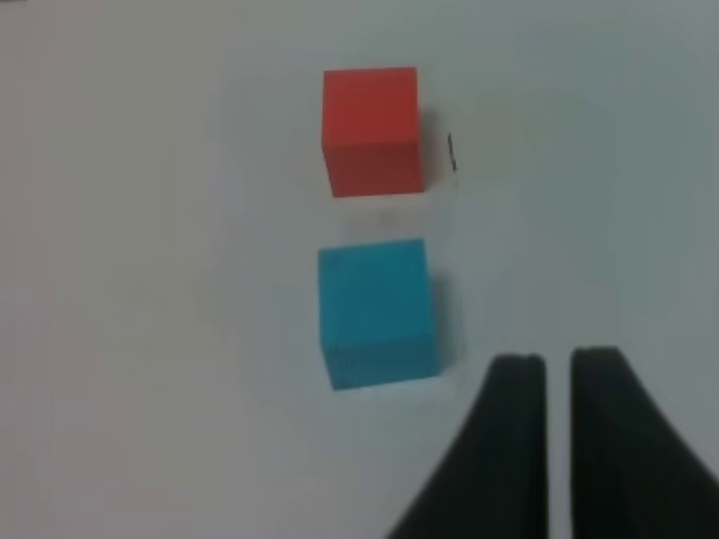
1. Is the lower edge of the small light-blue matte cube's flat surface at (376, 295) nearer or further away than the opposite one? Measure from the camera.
nearer
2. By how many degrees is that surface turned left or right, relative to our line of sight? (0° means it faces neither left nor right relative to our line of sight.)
left by 6°
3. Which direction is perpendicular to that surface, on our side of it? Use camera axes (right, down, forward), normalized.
[-0.10, -0.49, -0.86]
